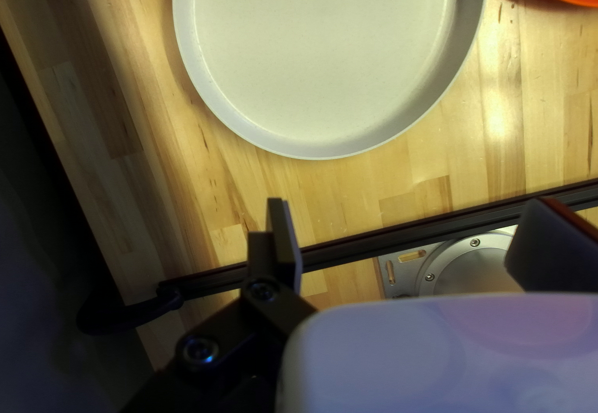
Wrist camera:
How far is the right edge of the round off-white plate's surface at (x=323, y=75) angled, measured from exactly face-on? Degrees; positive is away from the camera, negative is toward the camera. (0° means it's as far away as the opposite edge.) 10
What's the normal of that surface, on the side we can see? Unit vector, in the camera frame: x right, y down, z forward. (0.12, 0.32, -0.94)
